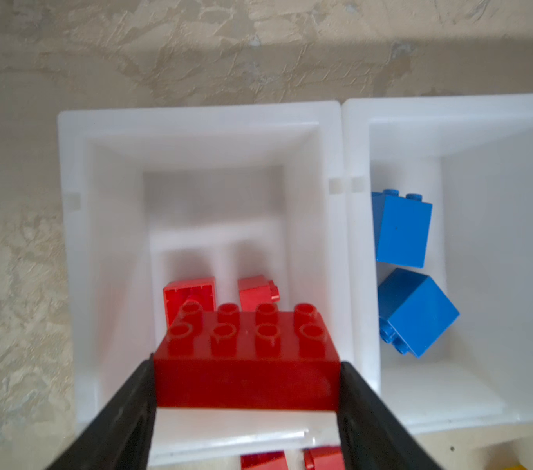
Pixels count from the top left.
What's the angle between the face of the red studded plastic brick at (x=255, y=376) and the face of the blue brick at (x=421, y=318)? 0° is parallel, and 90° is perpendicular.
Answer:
8°
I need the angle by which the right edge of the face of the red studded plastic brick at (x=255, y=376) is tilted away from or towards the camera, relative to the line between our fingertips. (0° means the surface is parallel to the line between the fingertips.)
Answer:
3° towards the camera
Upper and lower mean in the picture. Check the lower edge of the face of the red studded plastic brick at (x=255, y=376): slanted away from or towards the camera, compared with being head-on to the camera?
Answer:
away from the camera
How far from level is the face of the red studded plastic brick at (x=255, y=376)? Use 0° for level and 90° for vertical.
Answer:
7°
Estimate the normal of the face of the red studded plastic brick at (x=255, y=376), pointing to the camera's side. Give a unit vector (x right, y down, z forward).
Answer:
[0.03, 0.12, -0.99]
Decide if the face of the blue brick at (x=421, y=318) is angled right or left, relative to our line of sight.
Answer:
right
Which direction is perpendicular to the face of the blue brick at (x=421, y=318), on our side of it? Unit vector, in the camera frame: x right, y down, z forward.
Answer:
[0.14, 0.03, -0.99]
